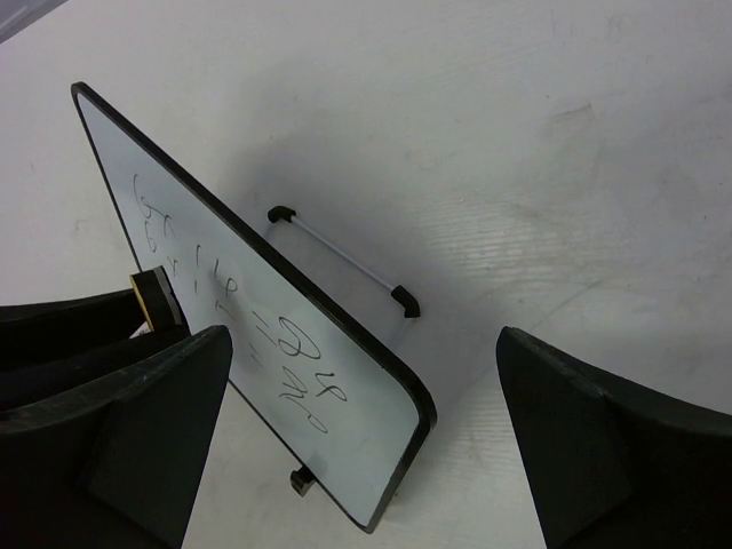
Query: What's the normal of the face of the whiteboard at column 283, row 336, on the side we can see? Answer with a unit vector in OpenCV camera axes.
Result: x=-0.69, y=0.49, z=-0.53
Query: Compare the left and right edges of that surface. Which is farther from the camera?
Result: left
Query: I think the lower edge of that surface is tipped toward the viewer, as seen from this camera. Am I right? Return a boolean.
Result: false
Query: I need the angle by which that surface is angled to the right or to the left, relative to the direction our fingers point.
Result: 44 degrees left
